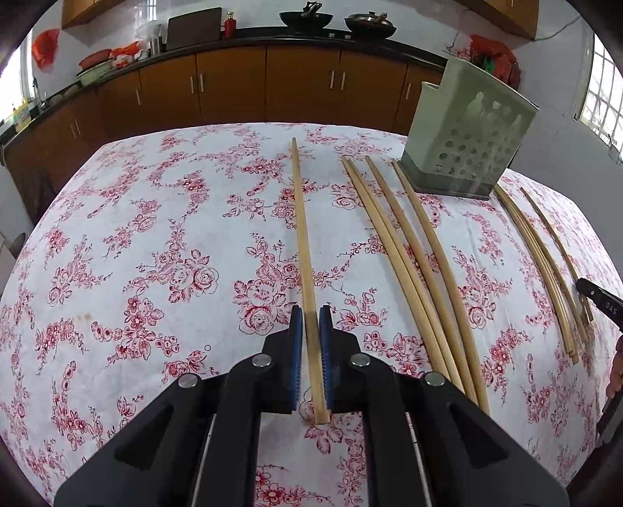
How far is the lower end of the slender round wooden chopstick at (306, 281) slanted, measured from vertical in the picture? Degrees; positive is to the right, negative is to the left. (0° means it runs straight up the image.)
6
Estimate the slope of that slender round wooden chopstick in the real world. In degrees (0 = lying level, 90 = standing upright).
0 deg
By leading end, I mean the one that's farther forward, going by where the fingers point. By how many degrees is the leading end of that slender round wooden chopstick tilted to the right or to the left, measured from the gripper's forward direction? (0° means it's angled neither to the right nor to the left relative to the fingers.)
left by 6 deg
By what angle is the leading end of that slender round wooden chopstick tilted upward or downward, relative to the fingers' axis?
up by 37 deg
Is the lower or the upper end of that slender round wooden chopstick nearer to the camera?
lower
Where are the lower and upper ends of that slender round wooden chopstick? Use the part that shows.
(321, 423) and (293, 138)
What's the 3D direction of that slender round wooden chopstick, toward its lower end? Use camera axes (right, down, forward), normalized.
x=0.09, y=0.79, z=-0.61
